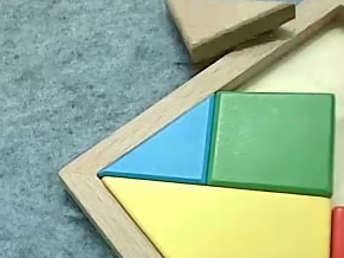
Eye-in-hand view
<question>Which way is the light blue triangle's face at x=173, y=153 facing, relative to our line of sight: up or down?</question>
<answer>Up.</answer>
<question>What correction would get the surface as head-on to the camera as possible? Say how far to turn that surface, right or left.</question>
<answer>0°.</answer>
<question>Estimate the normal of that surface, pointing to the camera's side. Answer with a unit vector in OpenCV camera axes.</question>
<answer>x=-0.01, y=-0.52, z=-0.86</answer>
